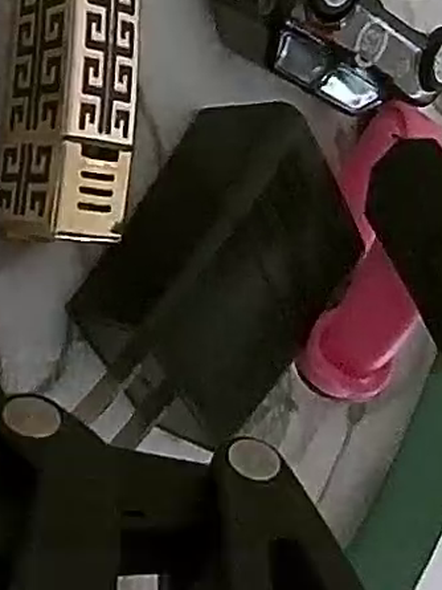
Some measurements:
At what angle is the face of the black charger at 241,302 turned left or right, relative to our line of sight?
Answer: 43° right.
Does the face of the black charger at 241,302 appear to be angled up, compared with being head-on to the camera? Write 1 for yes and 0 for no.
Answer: 0
